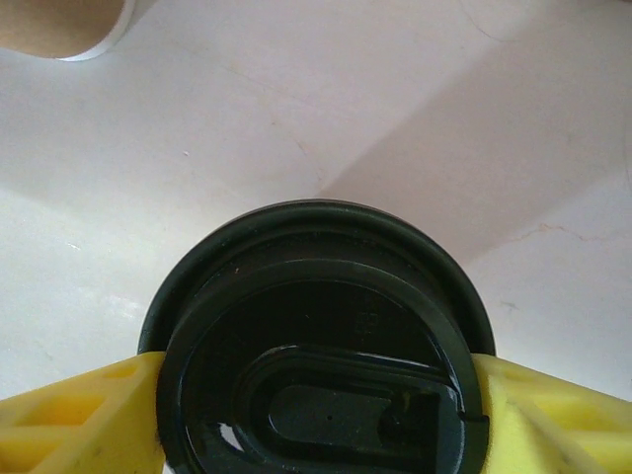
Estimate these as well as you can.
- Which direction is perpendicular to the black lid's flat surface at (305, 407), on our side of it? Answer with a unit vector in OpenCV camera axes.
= (-0.03, 0.12, -0.99)
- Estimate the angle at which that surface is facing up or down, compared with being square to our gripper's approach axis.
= 20° up
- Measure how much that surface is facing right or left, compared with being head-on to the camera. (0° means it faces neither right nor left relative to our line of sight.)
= 3° left
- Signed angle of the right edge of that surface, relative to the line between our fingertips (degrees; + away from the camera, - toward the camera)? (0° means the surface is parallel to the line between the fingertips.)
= -1
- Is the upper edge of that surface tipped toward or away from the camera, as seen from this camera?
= toward
